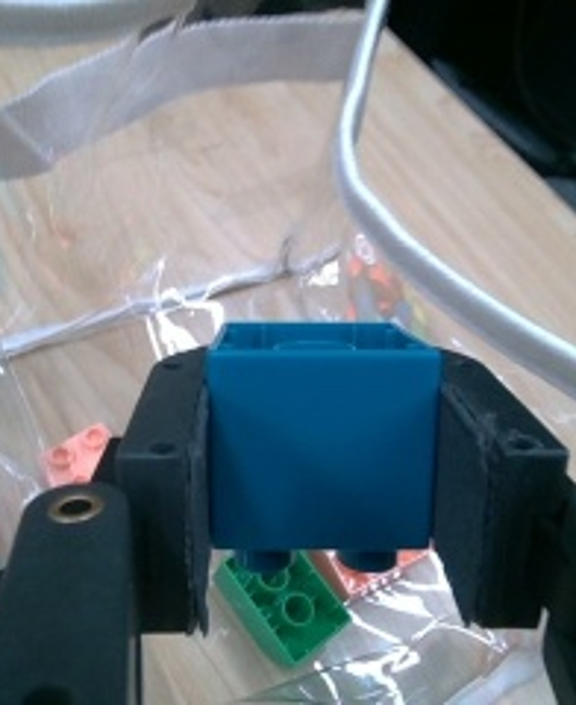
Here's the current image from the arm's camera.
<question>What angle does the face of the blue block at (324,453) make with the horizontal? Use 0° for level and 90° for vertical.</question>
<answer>41°</answer>
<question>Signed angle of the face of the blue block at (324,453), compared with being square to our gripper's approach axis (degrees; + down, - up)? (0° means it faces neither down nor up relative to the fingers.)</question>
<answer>-13</answer>
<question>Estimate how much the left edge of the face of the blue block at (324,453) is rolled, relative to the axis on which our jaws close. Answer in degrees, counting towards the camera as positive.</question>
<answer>-1</answer>
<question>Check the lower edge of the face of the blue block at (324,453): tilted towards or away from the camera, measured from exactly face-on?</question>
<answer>Away</answer>
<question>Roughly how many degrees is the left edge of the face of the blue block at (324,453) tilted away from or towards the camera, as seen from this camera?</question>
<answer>5° towards</answer>
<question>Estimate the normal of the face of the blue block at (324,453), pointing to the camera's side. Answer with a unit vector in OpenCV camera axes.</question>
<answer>[0.03, 0.08, -1.00]</answer>
